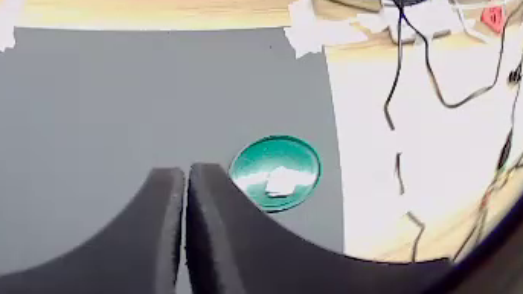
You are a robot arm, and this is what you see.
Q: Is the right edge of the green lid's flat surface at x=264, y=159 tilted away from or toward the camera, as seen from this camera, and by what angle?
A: 6° away
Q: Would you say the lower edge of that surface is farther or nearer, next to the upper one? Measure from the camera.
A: nearer
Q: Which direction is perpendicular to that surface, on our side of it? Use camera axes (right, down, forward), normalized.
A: (0.09, -0.37, -0.92)
